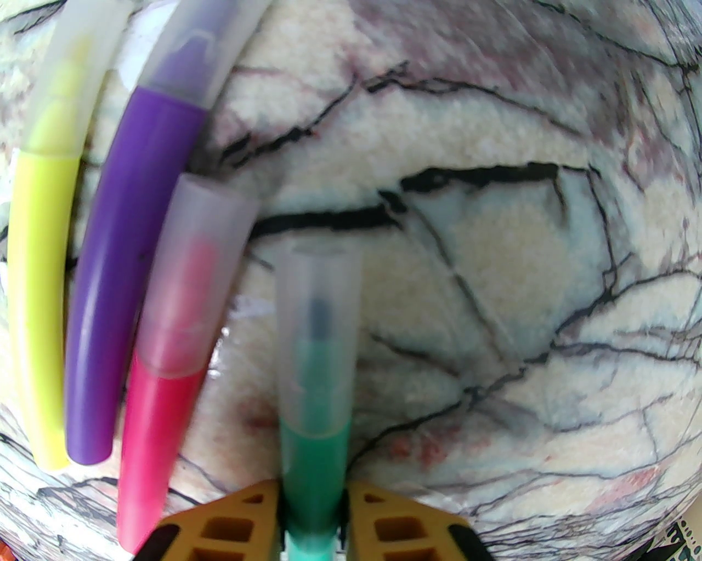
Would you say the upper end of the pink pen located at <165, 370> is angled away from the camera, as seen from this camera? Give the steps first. Ends: upper <224, 185>; lower <134, 553>
Axis, lower to upper (right, down, forward): x=0.42, y=-0.88, z=-0.22
Result: no
